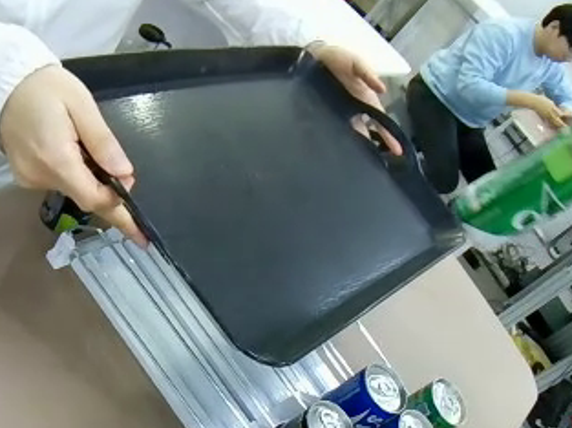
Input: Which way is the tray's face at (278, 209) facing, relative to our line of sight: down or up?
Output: up
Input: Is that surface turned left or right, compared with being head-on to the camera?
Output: right
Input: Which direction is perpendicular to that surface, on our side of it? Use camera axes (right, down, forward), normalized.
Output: [0.56, -0.58, -0.60]
